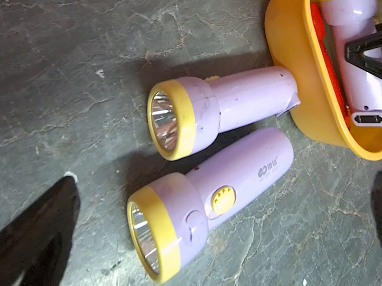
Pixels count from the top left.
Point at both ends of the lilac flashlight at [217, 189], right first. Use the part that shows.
[287, 137] and [136, 250]
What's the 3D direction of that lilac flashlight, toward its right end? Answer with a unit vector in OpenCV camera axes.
x=0.79, y=-0.37, z=0.49
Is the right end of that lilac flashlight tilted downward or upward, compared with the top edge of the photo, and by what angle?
up by 37 degrees
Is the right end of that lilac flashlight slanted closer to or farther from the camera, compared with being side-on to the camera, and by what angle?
farther by 32 degrees
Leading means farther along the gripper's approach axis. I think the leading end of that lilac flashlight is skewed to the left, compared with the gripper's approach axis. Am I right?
no
